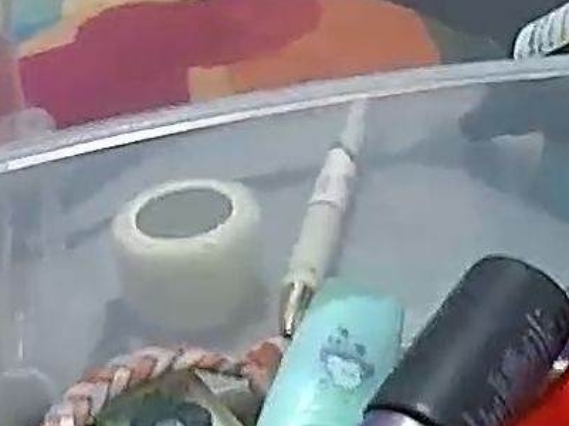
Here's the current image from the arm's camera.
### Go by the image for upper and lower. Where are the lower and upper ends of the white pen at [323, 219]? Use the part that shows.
[285, 338] and [363, 101]

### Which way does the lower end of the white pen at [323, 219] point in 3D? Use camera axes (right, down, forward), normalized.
[-0.25, 0.85, 0.47]

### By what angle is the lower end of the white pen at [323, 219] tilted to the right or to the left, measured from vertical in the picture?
left by 18 degrees

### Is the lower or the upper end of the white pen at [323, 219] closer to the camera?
upper

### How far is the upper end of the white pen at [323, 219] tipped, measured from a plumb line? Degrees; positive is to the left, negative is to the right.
-18

